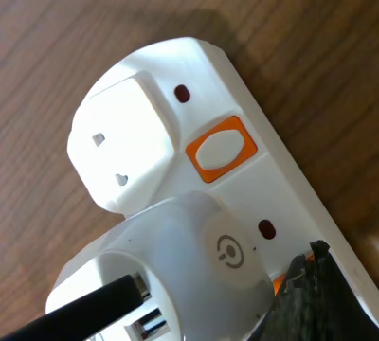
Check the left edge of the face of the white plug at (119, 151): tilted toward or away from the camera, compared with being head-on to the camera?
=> Away
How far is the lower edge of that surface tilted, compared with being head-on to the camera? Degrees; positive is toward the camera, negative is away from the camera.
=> -8
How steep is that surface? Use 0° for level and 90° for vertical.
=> 1 deg
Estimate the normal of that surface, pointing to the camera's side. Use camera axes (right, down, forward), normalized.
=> [-0.63, 0.13, -0.76]
